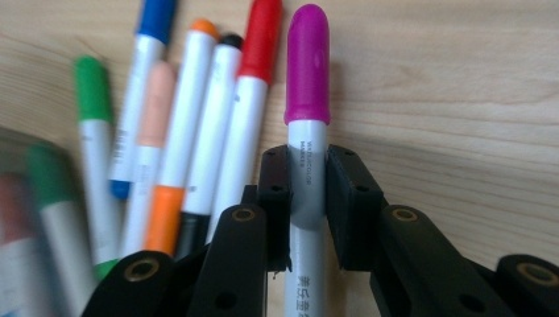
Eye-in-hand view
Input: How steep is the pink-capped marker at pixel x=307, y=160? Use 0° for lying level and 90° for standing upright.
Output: 1 degree
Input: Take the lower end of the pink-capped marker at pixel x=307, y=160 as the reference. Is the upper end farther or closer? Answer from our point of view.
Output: farther
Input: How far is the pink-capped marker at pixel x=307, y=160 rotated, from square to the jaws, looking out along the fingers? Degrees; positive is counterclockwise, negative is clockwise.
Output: -1
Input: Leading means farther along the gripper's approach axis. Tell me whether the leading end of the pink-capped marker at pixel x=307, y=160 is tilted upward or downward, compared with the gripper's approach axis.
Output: up
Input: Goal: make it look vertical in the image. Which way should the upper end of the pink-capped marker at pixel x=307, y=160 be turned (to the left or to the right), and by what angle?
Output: 0 degrees
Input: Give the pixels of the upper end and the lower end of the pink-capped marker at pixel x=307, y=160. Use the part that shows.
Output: x=308, y=4 and x=307, y=316
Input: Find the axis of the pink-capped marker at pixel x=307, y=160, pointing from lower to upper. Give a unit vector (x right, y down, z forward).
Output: x=0.02, y=-0.99, z=0.13
